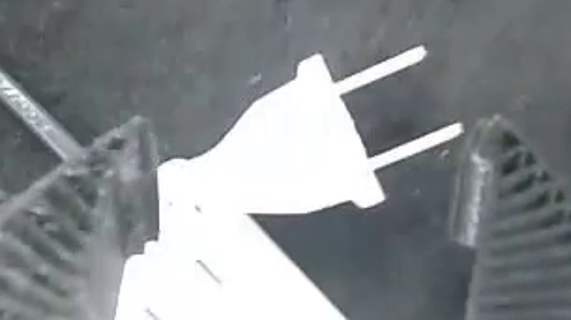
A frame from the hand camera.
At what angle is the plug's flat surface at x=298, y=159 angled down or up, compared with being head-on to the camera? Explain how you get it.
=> Normal (right, down, forward): x=0.12, y=0.18, z=-0.98
Result: 10° down
